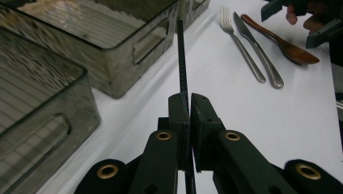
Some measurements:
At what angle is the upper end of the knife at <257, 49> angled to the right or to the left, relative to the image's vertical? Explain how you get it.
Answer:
Ends: upper <233, 13>; lower <282, 86>
Result: 34° left.
